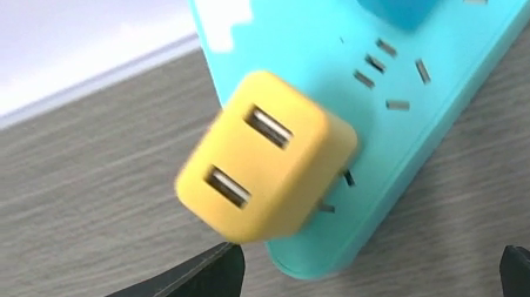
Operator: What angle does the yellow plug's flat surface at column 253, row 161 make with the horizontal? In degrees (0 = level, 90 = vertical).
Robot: 12 deg.
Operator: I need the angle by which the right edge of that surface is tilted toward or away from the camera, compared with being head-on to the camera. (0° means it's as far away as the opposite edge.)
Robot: Toward the camera by 22 deg.
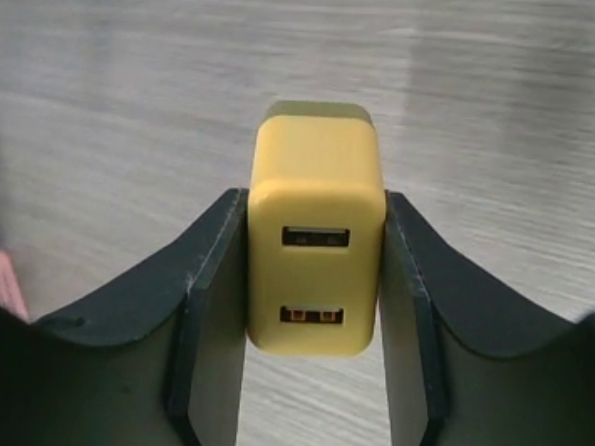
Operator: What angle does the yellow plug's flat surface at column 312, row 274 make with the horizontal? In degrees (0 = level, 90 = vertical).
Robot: 35 deg.
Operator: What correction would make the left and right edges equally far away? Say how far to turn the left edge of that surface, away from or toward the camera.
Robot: Turn it away from the camera by 1 deg.
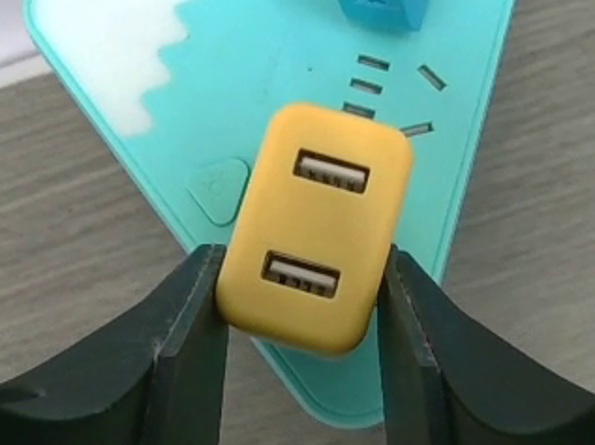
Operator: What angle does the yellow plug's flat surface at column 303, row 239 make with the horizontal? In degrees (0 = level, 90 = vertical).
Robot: 11 deg.
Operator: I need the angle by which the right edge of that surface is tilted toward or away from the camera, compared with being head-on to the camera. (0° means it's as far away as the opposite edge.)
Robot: Toward the camera by 3 deg.
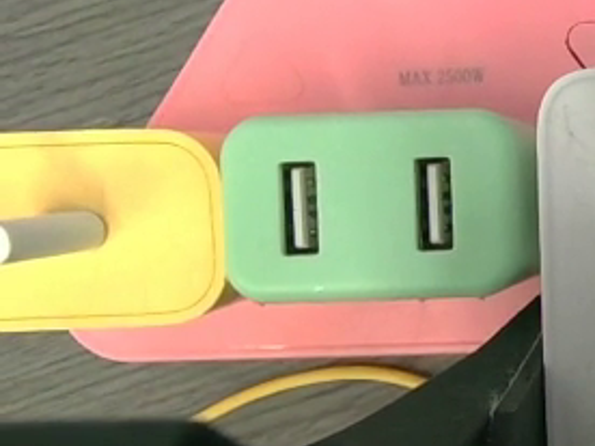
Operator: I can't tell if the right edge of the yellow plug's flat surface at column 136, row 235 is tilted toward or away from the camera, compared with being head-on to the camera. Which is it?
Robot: Toward the camera.
